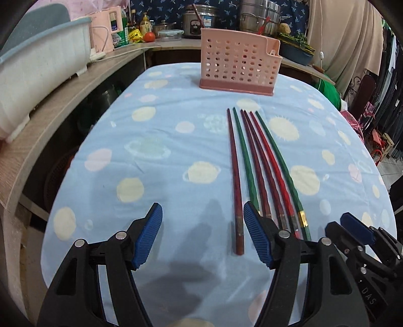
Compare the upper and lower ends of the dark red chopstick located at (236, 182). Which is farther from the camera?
the upper end
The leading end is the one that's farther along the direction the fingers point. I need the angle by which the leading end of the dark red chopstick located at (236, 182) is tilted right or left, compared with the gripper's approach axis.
right by 4 degrees
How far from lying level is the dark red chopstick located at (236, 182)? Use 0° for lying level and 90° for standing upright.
0 degrees
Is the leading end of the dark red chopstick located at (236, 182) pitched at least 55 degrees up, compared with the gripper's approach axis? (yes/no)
no
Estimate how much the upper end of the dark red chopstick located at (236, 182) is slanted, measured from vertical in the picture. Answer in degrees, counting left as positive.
5
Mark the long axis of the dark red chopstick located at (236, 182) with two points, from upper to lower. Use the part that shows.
(227, 108) and (239, 255)
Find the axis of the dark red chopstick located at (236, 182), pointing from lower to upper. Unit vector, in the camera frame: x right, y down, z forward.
(0.05, -0.79, 0.61)
